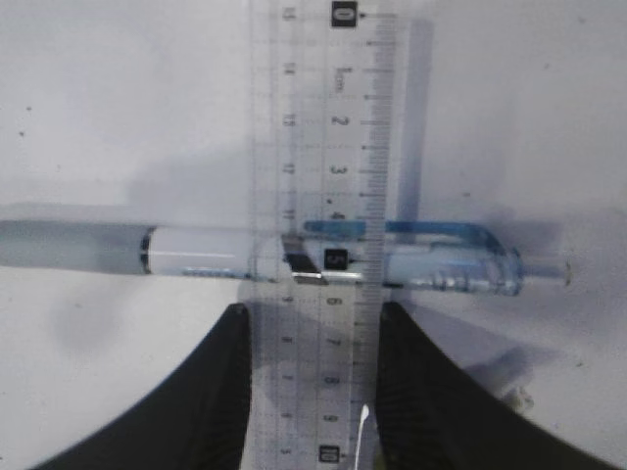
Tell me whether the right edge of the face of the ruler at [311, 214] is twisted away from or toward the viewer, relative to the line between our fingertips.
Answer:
Toward.
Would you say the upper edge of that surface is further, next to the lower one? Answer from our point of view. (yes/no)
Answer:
No.
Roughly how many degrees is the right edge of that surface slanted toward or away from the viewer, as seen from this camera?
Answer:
Toward by 12°.
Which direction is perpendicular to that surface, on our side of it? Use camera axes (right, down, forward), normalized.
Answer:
[-0.19, 0.26, -0.95]
